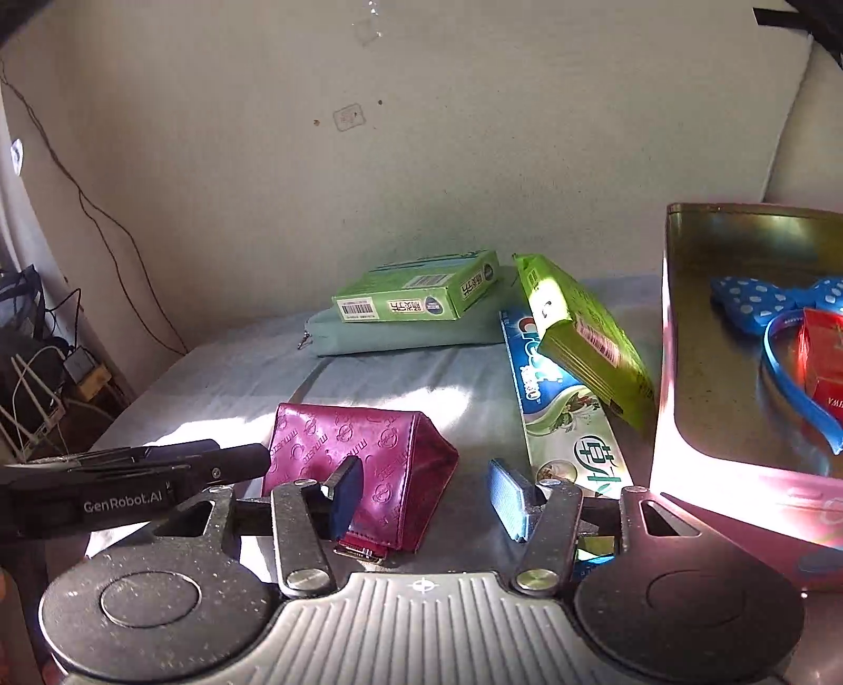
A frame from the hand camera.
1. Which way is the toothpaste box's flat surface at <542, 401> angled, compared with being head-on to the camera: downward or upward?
up
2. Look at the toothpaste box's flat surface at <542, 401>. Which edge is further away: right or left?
left
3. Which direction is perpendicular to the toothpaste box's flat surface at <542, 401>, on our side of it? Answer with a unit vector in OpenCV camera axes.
[-0.31, -0.84, -0.44]
